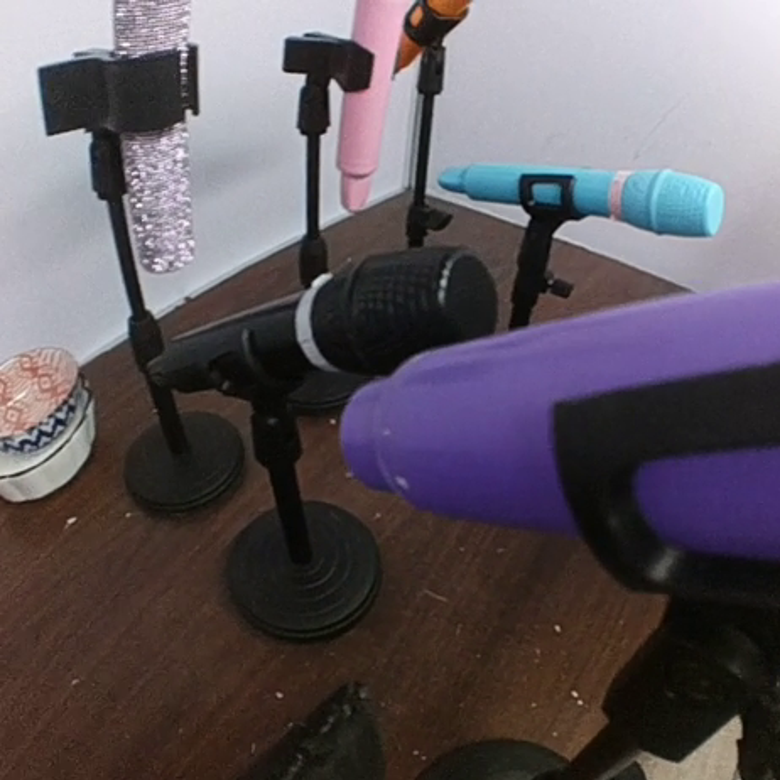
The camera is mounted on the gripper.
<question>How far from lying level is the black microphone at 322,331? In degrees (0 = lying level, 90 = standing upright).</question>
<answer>32°</answer>
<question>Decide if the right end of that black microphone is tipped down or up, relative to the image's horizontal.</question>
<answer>up</answer>
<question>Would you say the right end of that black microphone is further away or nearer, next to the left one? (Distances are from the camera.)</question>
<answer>nearer</answer>
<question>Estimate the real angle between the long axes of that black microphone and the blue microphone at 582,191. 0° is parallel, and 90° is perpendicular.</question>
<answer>23°</answer>
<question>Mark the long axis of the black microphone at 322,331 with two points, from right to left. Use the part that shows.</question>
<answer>494,283 and 153,388</answer>
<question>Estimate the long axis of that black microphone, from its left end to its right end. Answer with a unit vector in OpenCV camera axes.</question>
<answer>x=0.72, y=-0.12, z=-0.68</answer>
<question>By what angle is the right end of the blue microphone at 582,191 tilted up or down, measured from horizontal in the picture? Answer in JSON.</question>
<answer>{"direction": "down", "degrees": 7}</answer>
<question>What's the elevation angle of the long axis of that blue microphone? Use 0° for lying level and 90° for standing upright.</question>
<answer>14°</answer>
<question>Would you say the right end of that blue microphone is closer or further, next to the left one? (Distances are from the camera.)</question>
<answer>closer</answer>
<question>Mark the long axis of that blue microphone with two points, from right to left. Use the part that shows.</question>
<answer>723,213 and 439,179</answer>
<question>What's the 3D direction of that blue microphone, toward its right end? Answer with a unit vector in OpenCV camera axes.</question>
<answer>x=0.65, y=0.27, z=-0.71</answer>
